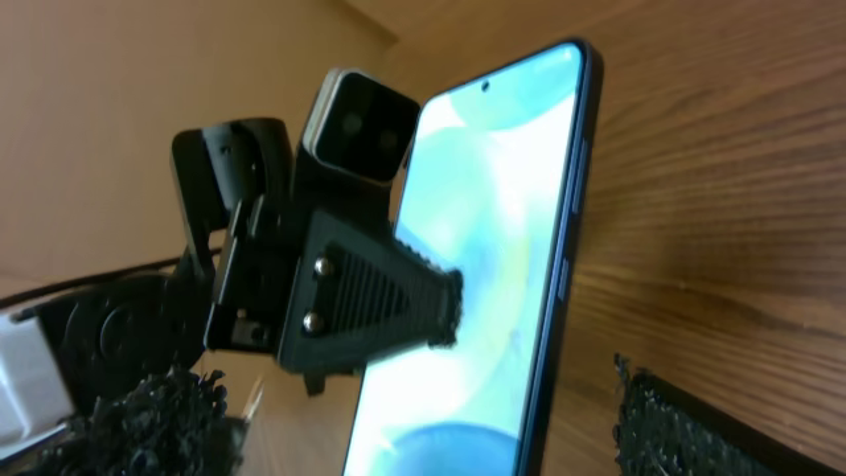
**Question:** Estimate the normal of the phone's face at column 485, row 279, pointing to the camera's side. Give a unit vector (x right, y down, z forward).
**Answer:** x=-0.79, y=-0.21, z=-0.57

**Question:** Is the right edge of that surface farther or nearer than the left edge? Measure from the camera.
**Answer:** nearer

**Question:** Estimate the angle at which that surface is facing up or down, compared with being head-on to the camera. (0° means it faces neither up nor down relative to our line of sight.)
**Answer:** 12° up

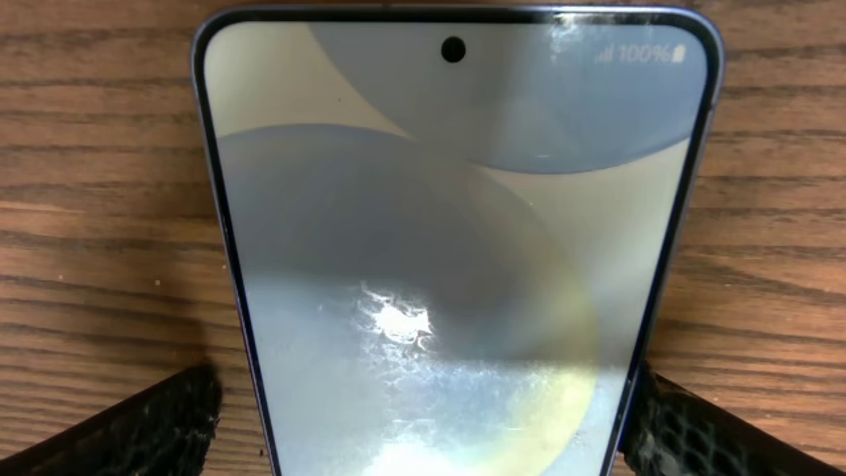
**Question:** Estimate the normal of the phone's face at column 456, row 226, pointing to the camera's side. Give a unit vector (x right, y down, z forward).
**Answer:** x=-0.02, y=0.43, z=-0.90

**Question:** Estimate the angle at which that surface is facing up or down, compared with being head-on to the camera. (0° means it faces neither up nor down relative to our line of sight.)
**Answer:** 24° down

